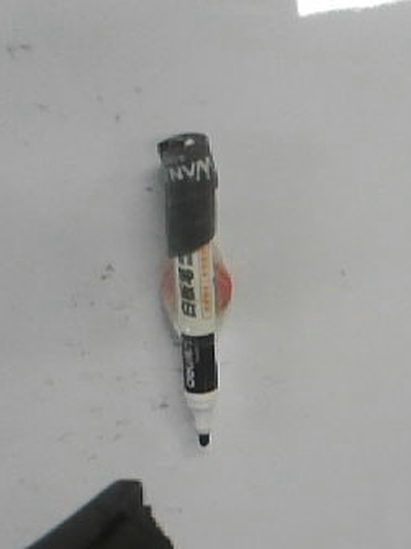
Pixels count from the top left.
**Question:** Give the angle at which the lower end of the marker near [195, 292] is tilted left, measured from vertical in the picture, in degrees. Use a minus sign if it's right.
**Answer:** -3

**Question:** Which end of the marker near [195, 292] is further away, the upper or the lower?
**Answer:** lower

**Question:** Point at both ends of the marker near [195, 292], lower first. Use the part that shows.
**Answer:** [203, 445] and [185, 133]

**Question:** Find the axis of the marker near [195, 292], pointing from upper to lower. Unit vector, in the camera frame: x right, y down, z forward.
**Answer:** x=0.04, y=0.93, z=0.35

